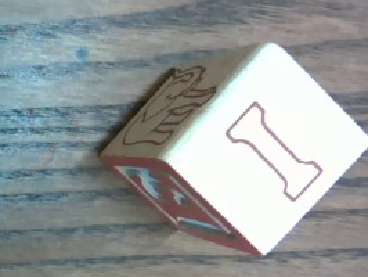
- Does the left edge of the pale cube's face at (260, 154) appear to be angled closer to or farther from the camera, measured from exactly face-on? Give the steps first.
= Normal (right, down, forward): [0.52, 0.00, -0.86]
Result: closer
